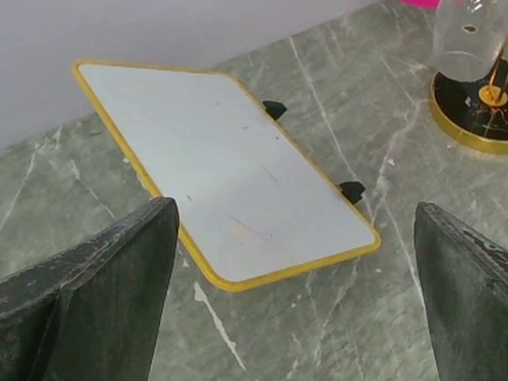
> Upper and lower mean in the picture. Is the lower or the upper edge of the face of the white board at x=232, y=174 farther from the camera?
The upper edge
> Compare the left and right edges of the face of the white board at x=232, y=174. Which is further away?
The right edge
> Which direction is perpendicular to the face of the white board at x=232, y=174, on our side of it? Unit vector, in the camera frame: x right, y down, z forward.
(0.42, -0.73, -0.54)
